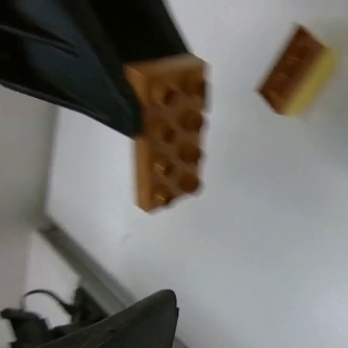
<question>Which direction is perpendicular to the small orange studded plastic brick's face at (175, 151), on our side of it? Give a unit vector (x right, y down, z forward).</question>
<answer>[0.48, 0.46, -0.75]</answer>
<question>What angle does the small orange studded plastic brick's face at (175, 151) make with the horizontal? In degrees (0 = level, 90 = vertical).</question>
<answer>90 degrees</answer>
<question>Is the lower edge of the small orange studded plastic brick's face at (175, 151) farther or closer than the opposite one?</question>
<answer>Farther</answer>
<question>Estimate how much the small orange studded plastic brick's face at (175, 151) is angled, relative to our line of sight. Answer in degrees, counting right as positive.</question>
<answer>32</answer>
